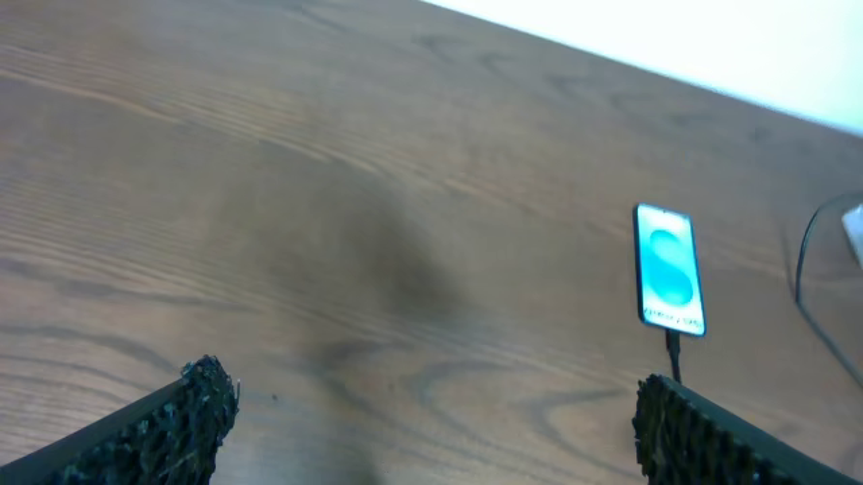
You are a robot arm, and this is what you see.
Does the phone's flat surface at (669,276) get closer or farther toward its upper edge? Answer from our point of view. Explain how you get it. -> Normal (right, down, forward): (0.21, -0.46, -0.86)
Result: farther
